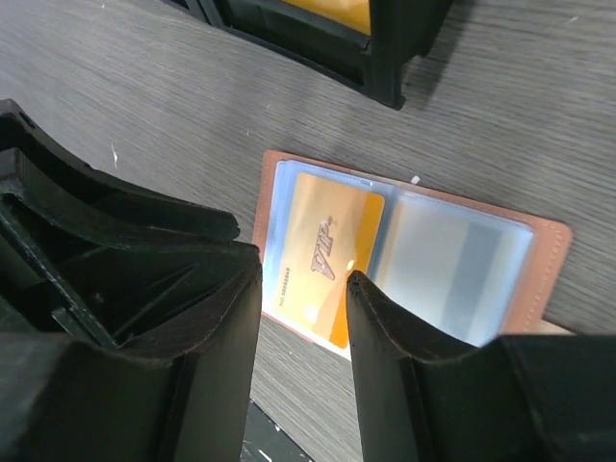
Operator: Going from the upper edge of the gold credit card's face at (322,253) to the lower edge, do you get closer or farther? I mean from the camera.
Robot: farther
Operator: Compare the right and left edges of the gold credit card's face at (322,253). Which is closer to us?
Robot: right
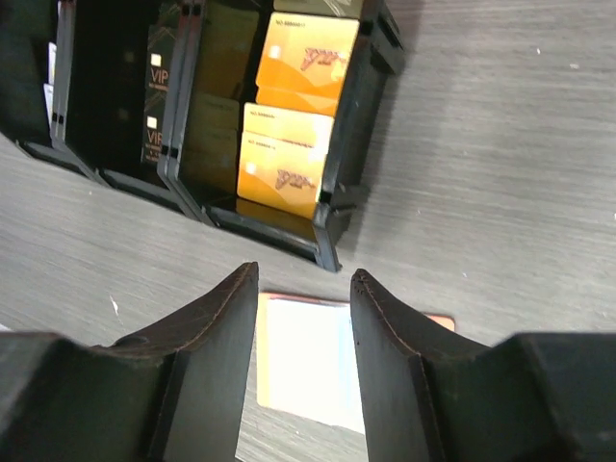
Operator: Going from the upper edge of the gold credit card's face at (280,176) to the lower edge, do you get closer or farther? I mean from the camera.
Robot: farther
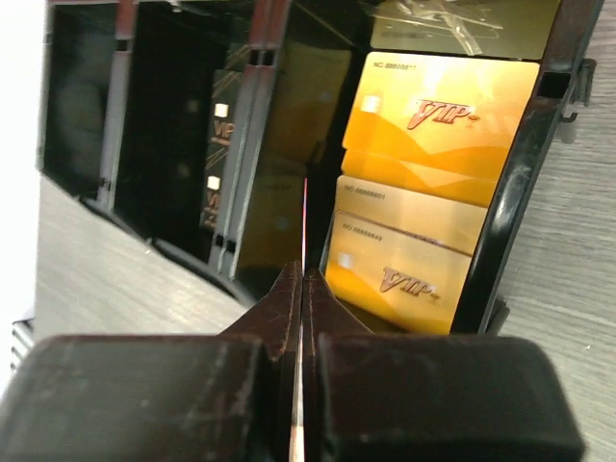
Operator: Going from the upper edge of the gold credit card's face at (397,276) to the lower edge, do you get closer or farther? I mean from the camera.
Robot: farther
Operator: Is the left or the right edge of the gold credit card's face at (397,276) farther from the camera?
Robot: left
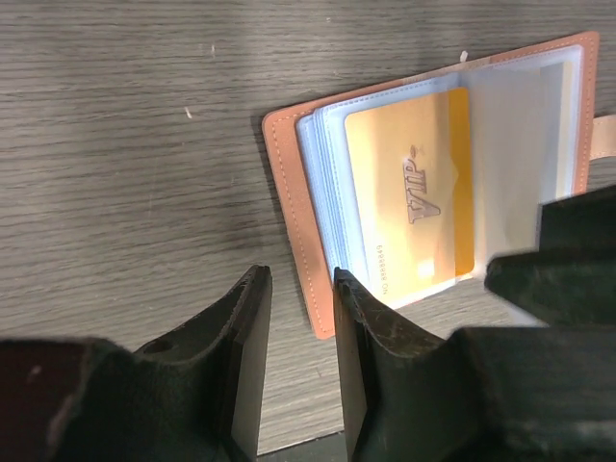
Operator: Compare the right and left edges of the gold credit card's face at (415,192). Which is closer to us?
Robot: left
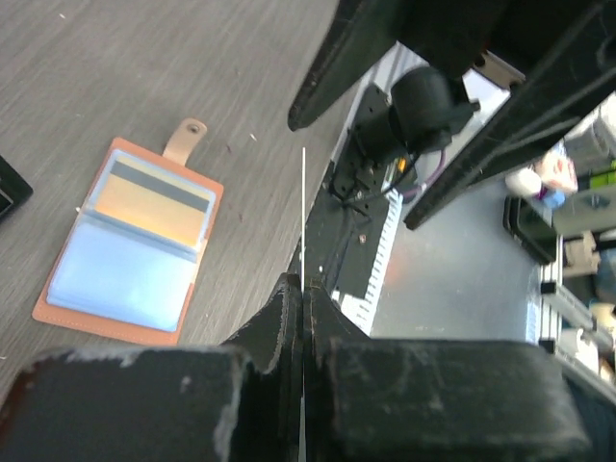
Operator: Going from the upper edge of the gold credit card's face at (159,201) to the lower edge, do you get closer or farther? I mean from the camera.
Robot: closer
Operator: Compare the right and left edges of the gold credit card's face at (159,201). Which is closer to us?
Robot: left
